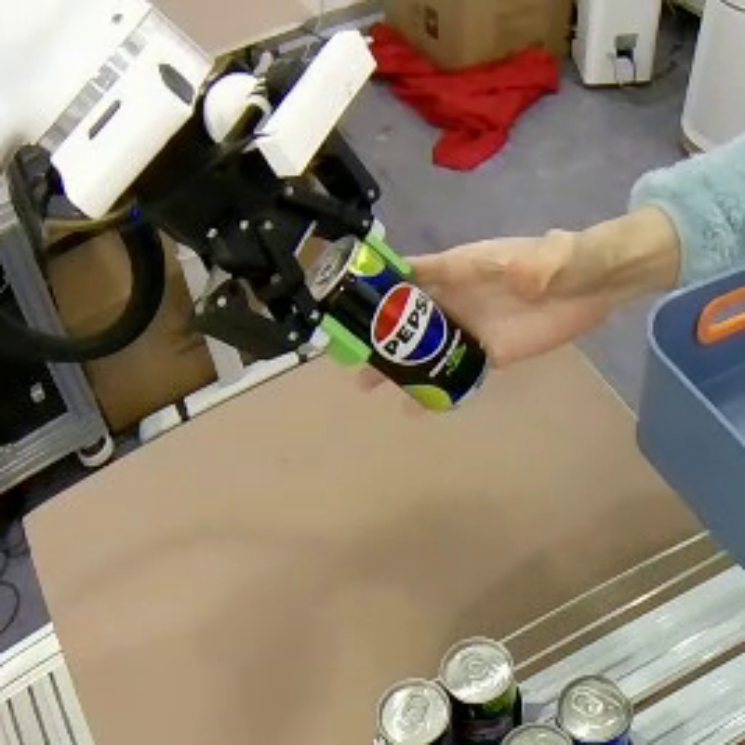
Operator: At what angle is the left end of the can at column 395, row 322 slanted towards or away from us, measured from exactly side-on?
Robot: Towards us by 23 deg.
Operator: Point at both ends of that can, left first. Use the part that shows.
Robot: column 321, row 252 and column 469, row 392
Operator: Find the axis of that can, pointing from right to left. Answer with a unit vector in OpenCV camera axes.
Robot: [-0.69, -0.61, -0.40]
